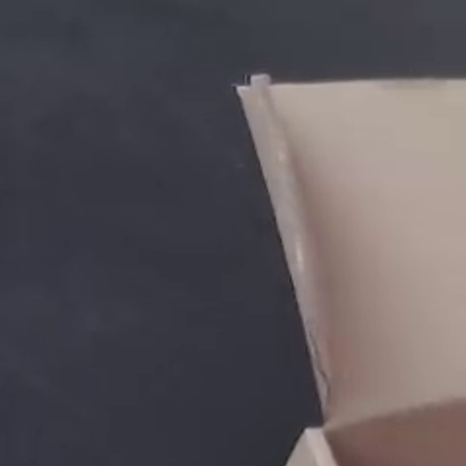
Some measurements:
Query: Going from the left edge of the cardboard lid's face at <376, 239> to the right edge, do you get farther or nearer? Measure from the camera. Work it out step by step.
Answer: Normal (right, down, forward): (0.29, -0.38, -0.88)
Result: farther
